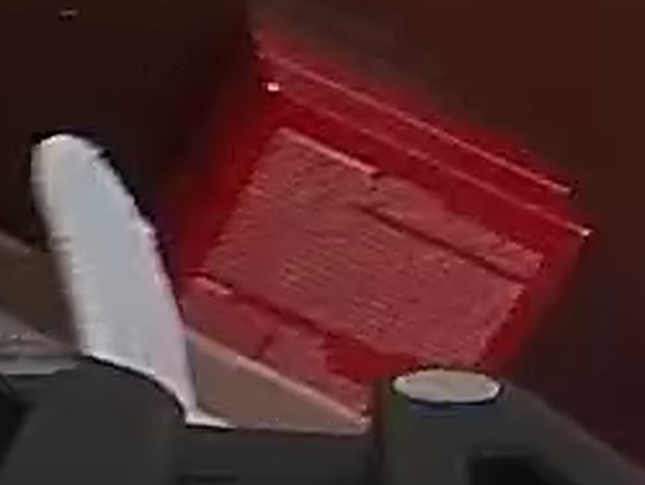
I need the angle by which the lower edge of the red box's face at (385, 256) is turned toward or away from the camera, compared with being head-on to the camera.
away from the camera by 28°

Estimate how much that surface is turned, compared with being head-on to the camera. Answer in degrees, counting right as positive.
16

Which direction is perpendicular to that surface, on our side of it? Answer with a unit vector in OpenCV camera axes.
x=0.22, y=0.45, z=-0.87

